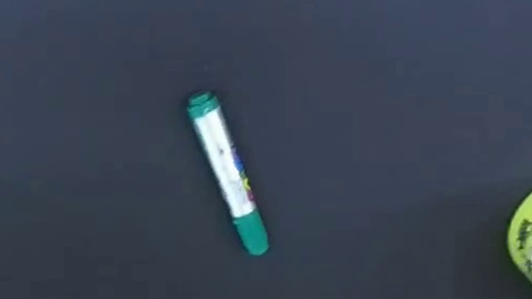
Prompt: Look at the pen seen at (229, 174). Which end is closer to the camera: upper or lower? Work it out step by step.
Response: Ends: upper (197, 93); lower (261, 254)
Axis, lower to upper (right, down, forward): (-0.34, -0.87, -0.36)
Result: upper

